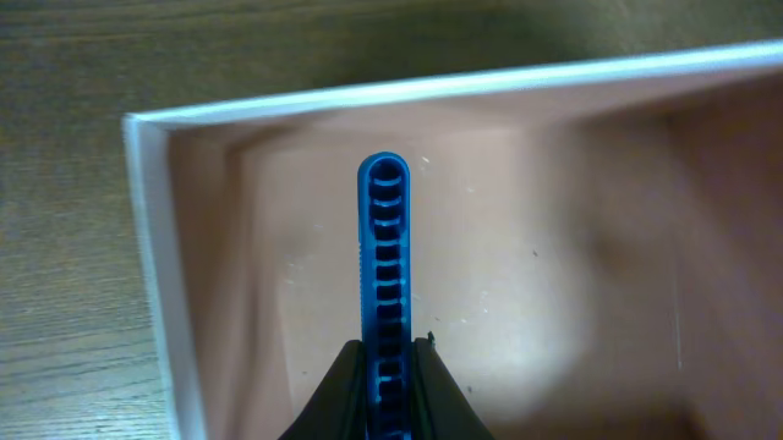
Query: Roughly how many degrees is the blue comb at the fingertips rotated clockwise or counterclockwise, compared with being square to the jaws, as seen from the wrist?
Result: 3 degrees CCW.
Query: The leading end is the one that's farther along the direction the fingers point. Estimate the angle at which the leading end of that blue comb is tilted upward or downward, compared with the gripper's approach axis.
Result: 65 degrees up.
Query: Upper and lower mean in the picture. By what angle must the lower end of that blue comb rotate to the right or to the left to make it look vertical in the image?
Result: Turn it 2 degrees left.
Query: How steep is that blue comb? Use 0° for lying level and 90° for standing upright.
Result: 2 degrees.
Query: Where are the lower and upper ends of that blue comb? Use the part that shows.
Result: (392, 439) and (382, 153)
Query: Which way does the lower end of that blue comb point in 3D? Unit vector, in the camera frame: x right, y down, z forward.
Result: x=0.03, y=1.00, z=0.02
